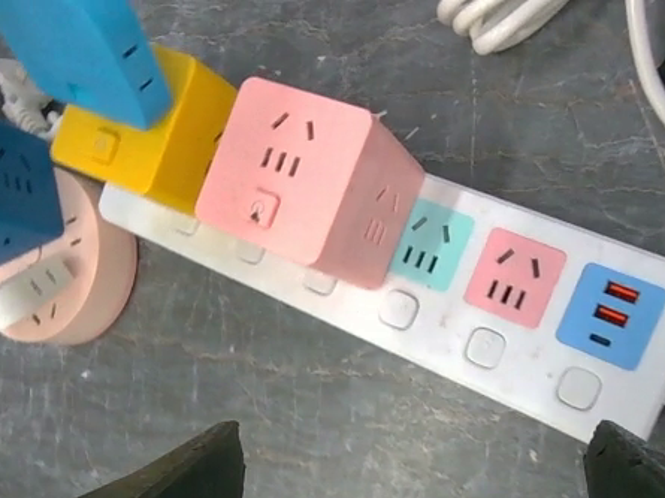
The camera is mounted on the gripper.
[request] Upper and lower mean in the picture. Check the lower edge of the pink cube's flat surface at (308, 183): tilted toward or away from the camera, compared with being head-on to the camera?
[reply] Toward
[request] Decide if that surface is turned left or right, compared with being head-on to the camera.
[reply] Left
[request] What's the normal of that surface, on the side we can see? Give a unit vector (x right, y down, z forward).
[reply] [-0.44, -0.22, -0.87]
